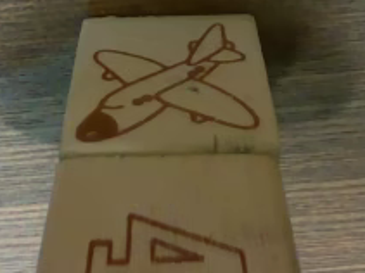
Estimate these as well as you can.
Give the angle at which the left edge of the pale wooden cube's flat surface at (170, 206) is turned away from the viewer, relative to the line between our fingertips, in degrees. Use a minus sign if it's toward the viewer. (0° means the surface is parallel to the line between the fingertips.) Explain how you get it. Normal (right, down, forward): [0.02, -0.70, -0.72]
Line between the fingertips: [1.00, 0.01, 0.00]
Result: -1
